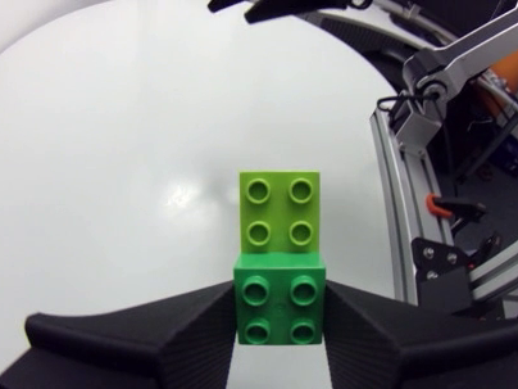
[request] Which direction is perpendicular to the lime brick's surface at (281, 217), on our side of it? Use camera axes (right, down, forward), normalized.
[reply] x=-0.07, y=-0.24, z=-0.97
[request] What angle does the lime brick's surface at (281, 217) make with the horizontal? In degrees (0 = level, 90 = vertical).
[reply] 28°
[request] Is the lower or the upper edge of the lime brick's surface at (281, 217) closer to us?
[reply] The lower edge
